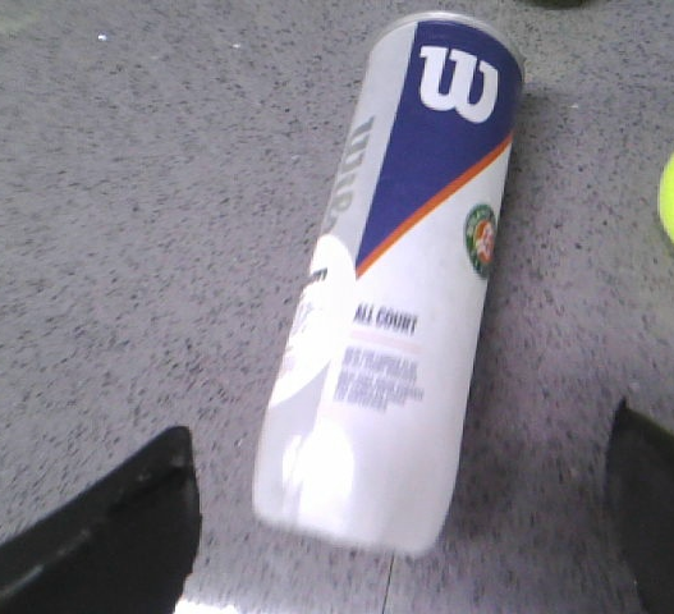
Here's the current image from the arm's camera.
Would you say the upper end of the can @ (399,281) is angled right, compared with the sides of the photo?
yes
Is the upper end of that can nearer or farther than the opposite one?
farther
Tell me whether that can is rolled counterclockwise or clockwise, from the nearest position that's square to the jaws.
clockwise
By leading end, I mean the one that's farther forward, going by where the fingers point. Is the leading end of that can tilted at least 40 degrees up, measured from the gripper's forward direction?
yes
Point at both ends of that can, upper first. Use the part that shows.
(463,16) and (336,542)
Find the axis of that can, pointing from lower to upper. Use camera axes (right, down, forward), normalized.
(0.25, -0.93, 0.28)
